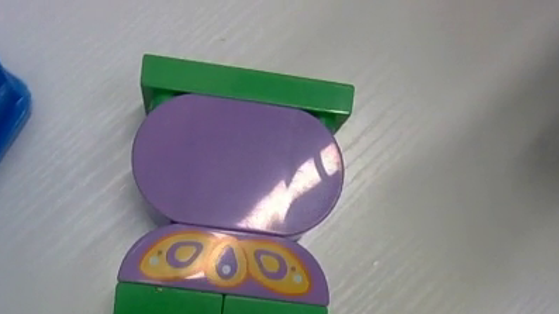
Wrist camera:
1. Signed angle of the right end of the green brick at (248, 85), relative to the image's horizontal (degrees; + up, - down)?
-9
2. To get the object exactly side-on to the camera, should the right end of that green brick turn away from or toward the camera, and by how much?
Turn it toward the camera by 3°.
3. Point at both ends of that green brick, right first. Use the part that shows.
(353, 102) and (142, 69)
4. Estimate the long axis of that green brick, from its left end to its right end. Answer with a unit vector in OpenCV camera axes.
[0.98, 0.15, 0.13]
